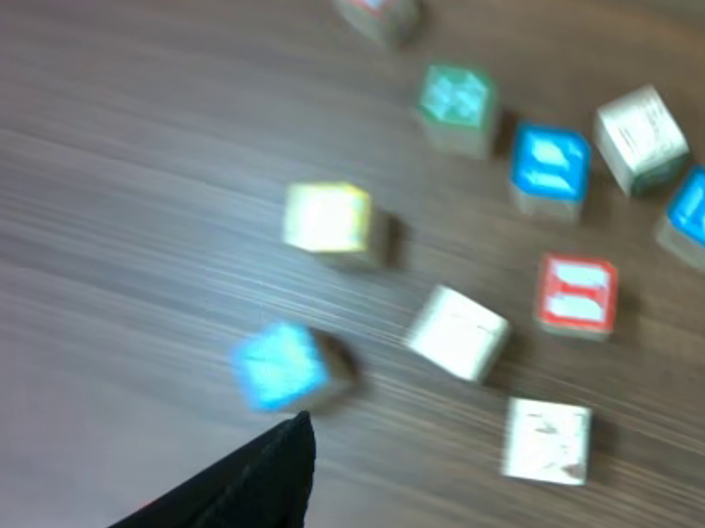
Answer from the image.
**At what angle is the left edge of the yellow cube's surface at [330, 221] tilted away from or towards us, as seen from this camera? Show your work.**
Normal (right, down, forward): (-0.39, -0.21, -0.90)
Result: away by 26 deg

